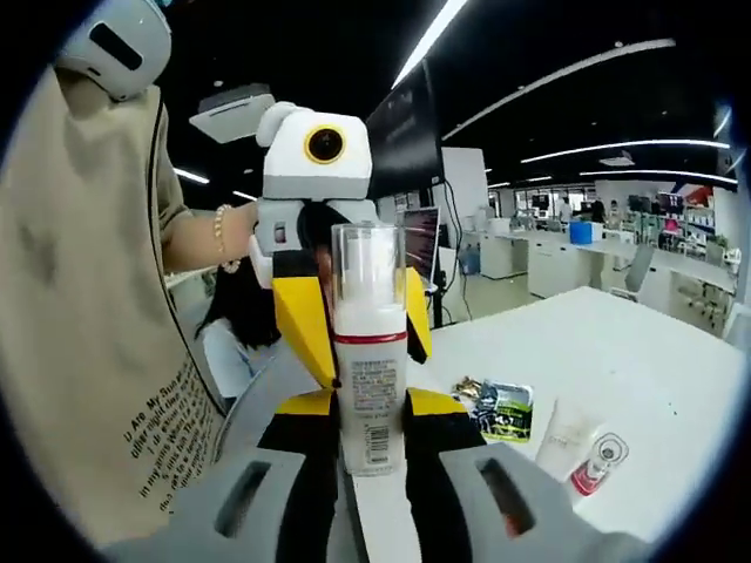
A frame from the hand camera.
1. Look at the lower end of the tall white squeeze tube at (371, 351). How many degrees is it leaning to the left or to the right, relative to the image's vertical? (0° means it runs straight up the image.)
0°.
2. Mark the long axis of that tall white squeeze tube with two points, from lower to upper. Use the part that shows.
(371, 475) and (372, 224)
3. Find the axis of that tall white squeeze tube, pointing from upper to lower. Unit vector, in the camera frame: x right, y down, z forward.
(-0.01, 1.00, 0.00)
